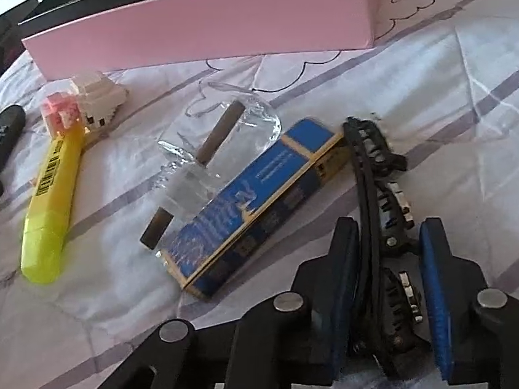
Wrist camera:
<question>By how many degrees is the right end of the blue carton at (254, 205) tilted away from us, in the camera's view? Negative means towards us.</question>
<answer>7</answer>
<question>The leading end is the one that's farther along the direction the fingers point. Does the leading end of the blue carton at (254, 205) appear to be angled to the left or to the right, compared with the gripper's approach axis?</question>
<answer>right</answer>
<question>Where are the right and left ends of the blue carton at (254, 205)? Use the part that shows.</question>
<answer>(335, 128) and (177, 282)</answer>
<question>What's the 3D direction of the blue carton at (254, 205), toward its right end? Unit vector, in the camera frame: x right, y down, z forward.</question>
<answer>[0.72, -0.68, 0.14]</answer>
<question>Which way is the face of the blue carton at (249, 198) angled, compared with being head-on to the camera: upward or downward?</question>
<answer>up</answer>
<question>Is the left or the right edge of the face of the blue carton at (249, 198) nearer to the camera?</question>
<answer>right</answer>
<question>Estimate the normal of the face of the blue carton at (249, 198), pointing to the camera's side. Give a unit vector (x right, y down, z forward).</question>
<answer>[-0.34, -0.51, -0.79]</answer>
